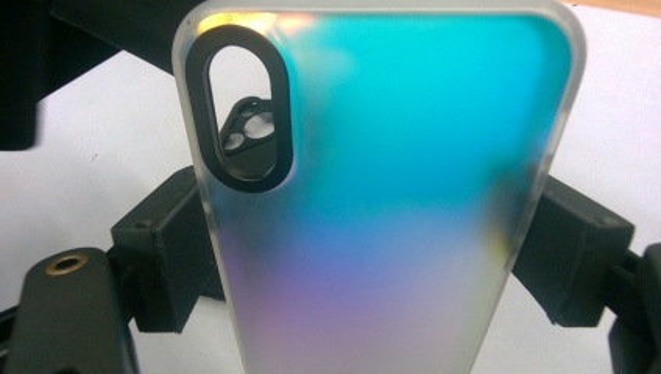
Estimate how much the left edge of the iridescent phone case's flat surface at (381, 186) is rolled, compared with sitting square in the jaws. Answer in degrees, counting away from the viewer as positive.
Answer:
1
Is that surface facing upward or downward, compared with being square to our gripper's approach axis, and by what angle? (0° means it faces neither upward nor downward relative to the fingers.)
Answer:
downward by 13 deg
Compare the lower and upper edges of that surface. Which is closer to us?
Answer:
the upper edge
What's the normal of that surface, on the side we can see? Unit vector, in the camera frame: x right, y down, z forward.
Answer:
x=-0.01, y=0.50, z=-0.87
